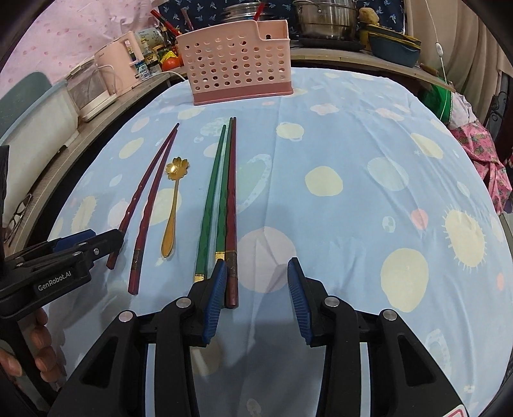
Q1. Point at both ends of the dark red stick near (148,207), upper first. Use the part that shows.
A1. (178,124) and (132,294)

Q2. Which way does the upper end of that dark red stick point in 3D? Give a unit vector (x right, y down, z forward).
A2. x=-0.10, y=-0.79, z=0.61

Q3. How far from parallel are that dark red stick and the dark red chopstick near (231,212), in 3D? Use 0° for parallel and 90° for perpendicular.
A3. 2 deg

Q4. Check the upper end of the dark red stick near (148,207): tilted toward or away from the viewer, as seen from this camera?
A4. away from the viewer

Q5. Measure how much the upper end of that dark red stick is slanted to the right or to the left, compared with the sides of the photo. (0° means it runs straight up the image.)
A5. to the right by 15 deg

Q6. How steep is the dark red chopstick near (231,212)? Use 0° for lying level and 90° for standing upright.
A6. 1 deg

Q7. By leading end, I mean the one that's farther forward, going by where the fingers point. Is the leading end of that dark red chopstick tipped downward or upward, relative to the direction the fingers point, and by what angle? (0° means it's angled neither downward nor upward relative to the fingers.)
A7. upward by 39 deg

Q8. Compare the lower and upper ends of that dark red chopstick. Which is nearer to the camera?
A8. the lower end

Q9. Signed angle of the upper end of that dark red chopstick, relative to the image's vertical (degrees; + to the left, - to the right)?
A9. 0

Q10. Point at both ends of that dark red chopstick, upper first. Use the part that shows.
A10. (234,117) and (232,308)

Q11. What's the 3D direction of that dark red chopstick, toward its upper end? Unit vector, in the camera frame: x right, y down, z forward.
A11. x=-0.07, y=-0.79, z=0.61

